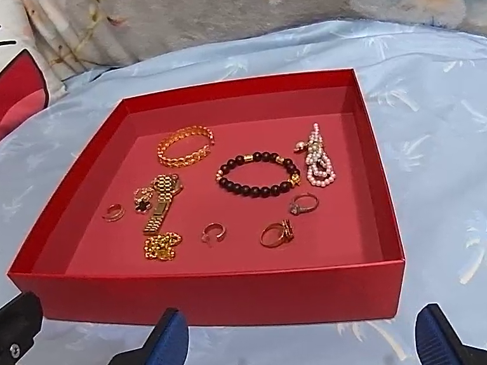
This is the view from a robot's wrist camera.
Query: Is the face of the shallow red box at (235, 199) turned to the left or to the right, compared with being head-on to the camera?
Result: left
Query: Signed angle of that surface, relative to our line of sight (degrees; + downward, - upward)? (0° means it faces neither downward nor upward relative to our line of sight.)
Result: -49
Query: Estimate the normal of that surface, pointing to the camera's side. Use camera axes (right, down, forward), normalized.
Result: (-0.19, -0.77, -0.61)
